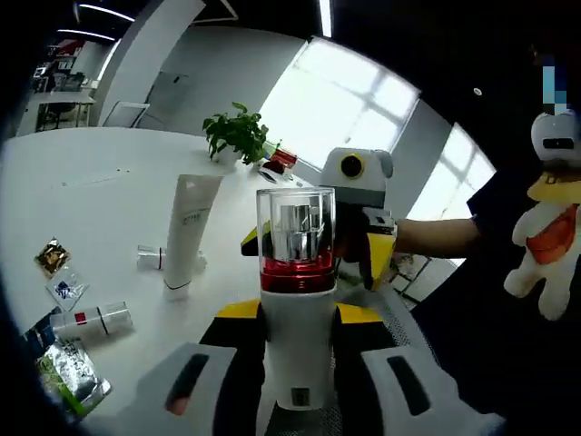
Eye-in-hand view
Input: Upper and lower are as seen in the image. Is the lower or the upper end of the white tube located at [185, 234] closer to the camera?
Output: the upper end
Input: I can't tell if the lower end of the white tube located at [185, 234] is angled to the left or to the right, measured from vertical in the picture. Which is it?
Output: to the left
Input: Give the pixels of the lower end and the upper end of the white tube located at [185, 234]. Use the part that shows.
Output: [175, 299] and [204, 170]
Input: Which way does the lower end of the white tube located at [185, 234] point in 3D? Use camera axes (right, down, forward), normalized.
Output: x=-0.44, y=0.85, z=0.29
